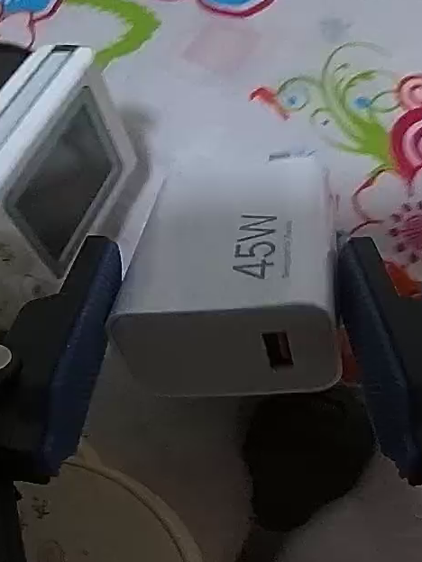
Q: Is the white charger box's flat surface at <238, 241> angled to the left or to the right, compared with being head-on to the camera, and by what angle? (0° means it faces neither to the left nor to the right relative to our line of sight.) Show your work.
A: Normal (right, down, forward): [-0.12, -0.75, -0.65]
Result: to the left by 9 deg
